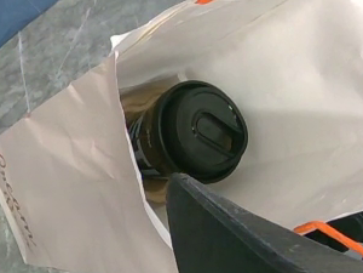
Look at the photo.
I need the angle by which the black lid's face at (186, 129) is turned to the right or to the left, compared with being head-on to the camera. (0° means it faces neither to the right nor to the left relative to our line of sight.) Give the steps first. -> Normal (right, down, forward): x=0.58, y=-0.15, z=-0.80
Result: 37 deg to the right.
